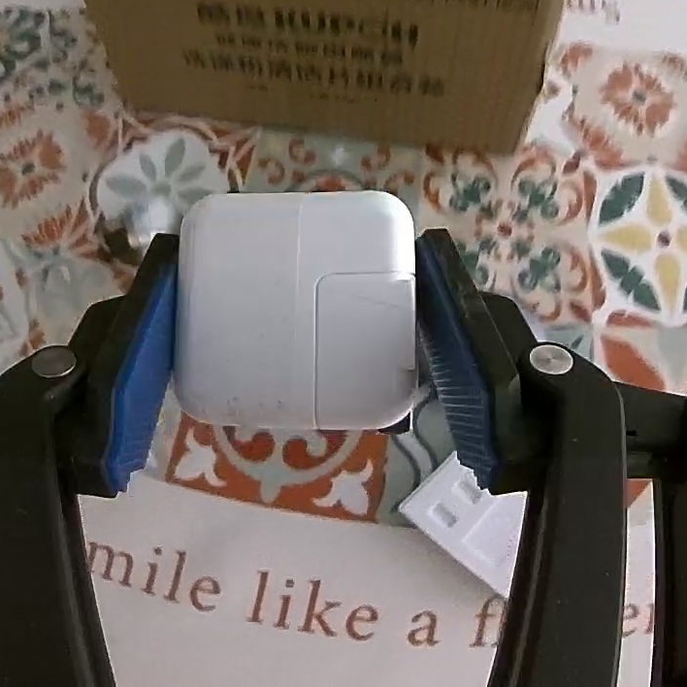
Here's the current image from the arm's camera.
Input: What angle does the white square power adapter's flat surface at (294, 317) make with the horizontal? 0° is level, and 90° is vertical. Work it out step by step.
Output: Normal (right, down, forward): (-0.03, -0.01, -1.00)
Up: (-0.03, -0.29, -0.96)
Result: 16 deg.
